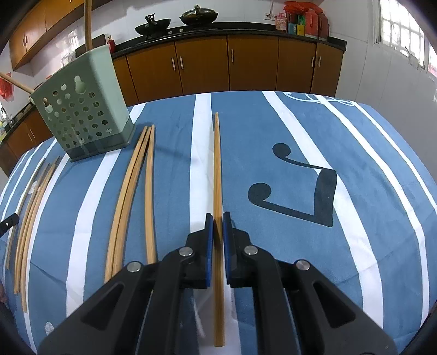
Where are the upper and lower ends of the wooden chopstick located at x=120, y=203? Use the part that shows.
x=146, y=126 and x=107, y=283

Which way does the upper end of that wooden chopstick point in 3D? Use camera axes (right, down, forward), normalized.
x=-0.09, y=-0.77, z=0.64

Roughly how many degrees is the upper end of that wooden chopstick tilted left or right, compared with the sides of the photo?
14 degrees right

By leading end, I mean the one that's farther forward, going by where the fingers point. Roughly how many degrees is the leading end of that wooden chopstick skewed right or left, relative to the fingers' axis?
6 degrees left

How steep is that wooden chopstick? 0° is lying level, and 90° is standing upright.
1 degree

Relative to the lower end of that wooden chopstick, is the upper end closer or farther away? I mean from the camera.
farther away

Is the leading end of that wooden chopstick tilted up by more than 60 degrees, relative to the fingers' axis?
nope

